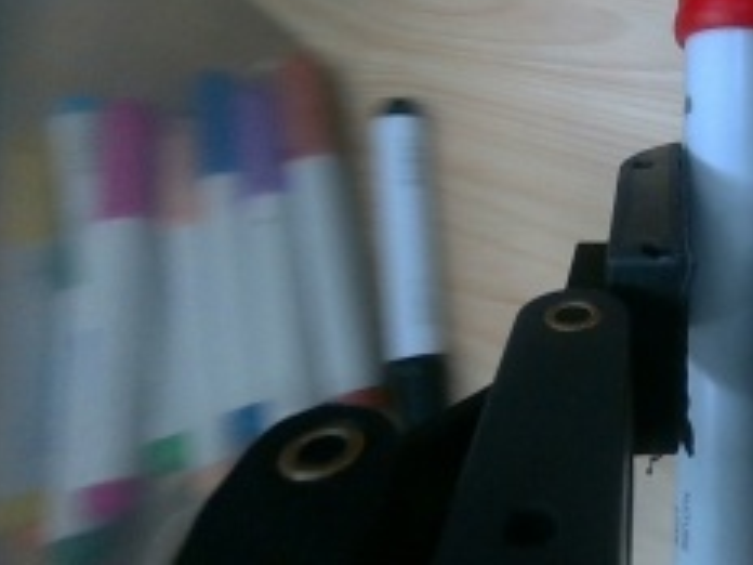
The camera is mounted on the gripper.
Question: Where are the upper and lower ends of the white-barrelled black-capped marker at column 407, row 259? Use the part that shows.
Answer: column 395, row 99 and column 420, row 425

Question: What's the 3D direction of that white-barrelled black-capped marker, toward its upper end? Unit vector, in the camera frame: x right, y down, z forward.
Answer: [-0.08, -0.95, 0.30]

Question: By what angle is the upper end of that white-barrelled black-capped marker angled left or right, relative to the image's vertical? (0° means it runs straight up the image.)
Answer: 4 degrees left

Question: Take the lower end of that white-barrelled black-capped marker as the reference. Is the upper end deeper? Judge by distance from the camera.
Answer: Yes

